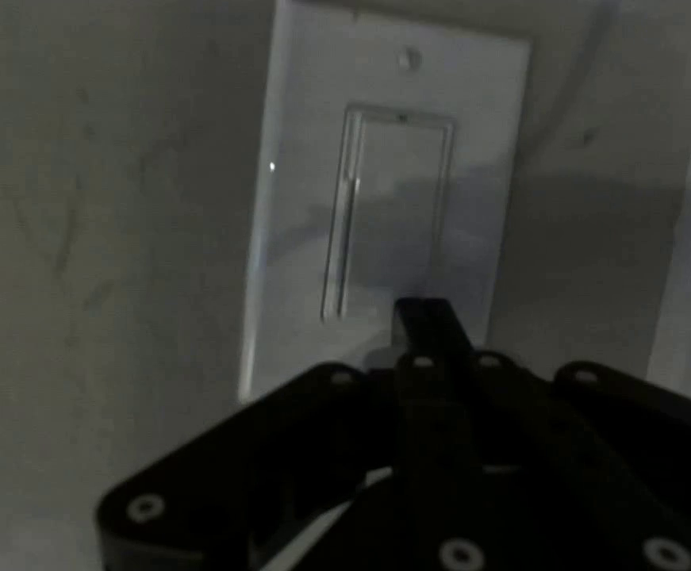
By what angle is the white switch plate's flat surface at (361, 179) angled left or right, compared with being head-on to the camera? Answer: Right by 15°.
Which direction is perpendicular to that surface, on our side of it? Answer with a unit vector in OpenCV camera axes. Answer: (0.23, 0.15, -0.96)
